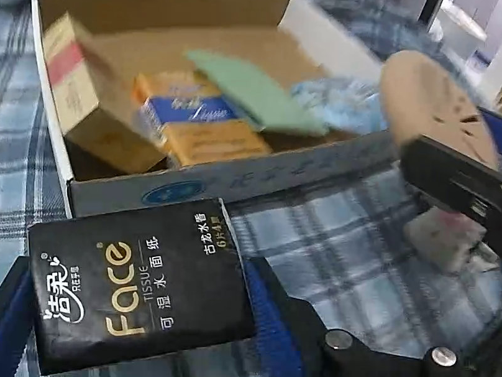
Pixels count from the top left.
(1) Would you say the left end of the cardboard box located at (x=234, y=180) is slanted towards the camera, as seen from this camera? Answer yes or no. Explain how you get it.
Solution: Ends: left (x=71, y=201); right (x=395, y=156)
Axis, right to left (right, down, forward): (-0.81, 0.12, -0.57)
Result: Yes
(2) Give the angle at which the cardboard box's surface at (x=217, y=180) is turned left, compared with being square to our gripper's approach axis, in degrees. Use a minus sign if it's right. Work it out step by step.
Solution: Normal (right, down, forward): (0.43, 0.79, -0.45)
Fingers: (-0.28, -0.33, 0.90)
Result: -19
